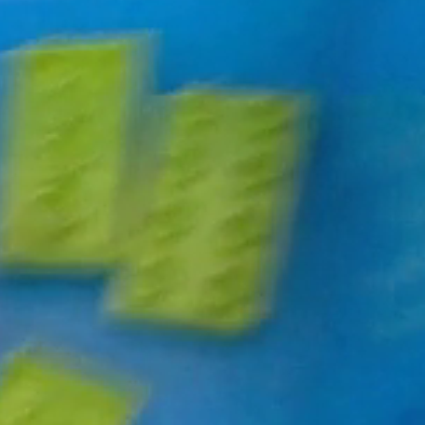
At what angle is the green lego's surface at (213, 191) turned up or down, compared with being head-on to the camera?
up by 27 deg
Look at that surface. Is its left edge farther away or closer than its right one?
closer
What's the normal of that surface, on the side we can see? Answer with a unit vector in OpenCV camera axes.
x=0.17, y=-0.43, z=-0.89
